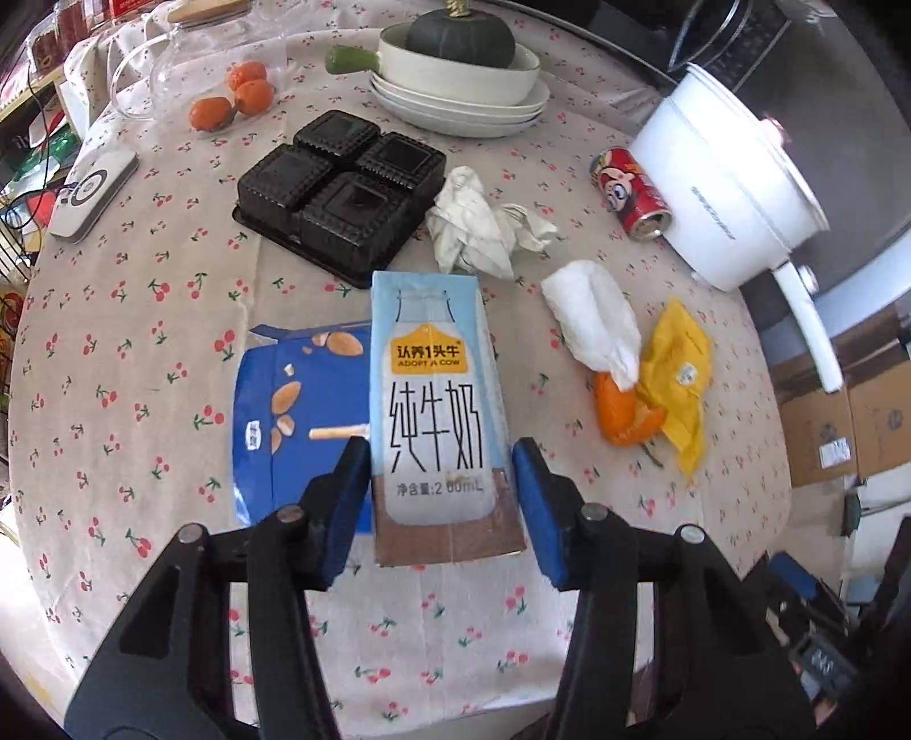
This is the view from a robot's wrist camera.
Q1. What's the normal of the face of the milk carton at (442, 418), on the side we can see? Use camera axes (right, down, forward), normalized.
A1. x=0.19, y=-0.52, z=-0.83

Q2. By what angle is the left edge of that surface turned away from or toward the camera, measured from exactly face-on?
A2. 10° toward.

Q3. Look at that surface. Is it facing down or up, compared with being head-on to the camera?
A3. Up.

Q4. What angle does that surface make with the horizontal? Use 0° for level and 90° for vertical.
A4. 14°.

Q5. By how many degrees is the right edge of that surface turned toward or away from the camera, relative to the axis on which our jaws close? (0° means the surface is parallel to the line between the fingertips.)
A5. 8° away.

